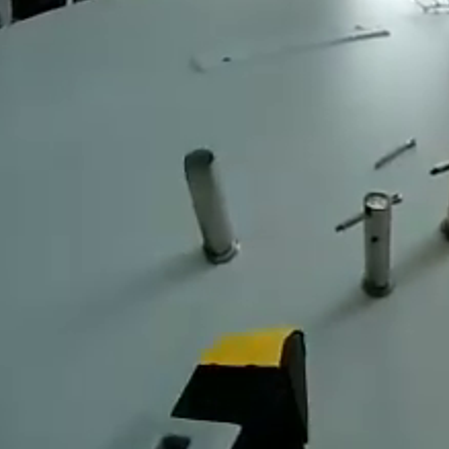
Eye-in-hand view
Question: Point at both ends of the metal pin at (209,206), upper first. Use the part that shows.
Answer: (196,150) and (226,261)

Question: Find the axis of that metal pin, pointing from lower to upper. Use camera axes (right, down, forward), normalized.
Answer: (-0.21, -0.74, -0.64)

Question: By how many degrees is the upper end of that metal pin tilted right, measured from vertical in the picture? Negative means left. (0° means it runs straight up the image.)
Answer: -15

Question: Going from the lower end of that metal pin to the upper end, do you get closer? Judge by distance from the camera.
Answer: yep

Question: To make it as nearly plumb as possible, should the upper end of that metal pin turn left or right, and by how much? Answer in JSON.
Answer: {"turn": "right", "degrees": 1}

